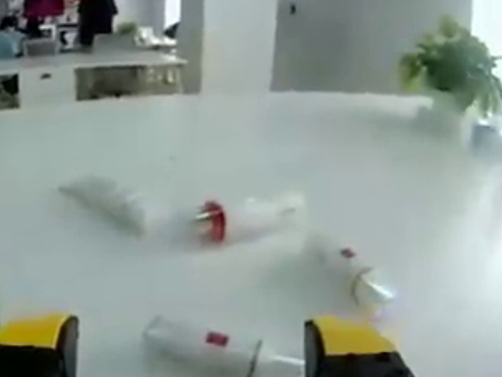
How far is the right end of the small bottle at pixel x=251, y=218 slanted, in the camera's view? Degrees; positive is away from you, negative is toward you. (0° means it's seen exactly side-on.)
31
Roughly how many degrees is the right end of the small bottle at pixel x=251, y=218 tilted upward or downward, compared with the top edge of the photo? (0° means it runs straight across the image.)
10 deg up
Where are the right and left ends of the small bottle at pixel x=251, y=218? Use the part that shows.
x=306, y=208 and x=196, y=227
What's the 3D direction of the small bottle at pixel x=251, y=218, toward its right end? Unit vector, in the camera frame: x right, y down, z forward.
[0.85, -0.11, 0.51]
